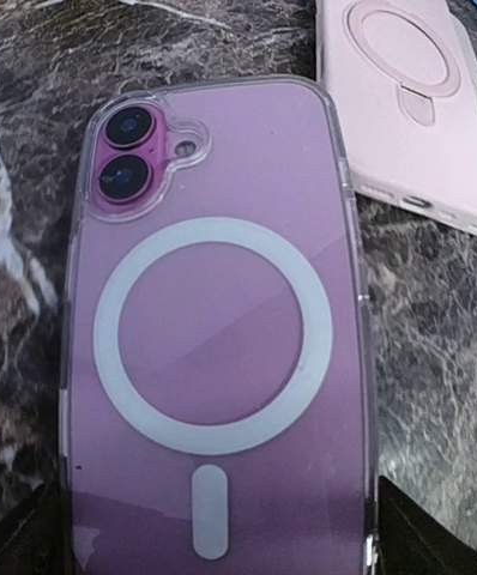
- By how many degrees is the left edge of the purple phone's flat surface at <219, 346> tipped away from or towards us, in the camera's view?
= 6° away.
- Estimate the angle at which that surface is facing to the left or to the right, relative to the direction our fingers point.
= 9° left.
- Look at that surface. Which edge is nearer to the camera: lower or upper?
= Lower.
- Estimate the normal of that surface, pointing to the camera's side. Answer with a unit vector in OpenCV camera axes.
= (-0.07, -0.28, -0.96)
